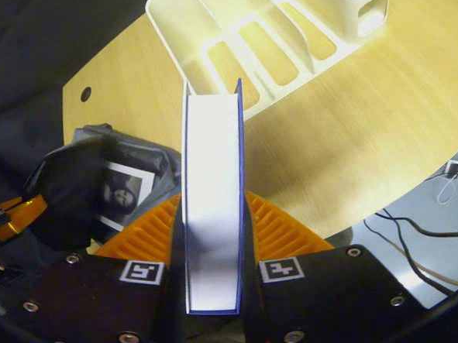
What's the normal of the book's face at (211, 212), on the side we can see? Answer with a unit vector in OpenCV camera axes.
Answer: [0.04, -0.12, -0.99]
